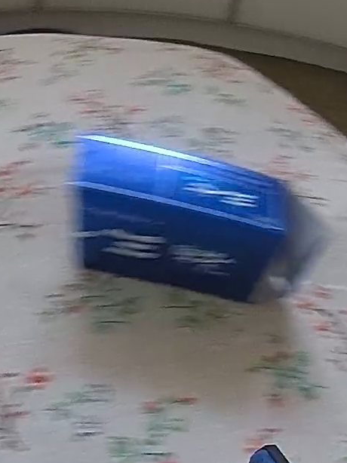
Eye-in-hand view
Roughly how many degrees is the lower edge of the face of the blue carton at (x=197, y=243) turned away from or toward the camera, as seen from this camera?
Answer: away from the camera by 41 degrees
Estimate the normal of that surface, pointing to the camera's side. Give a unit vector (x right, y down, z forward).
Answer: (-0.09, 0.63, -0.77)
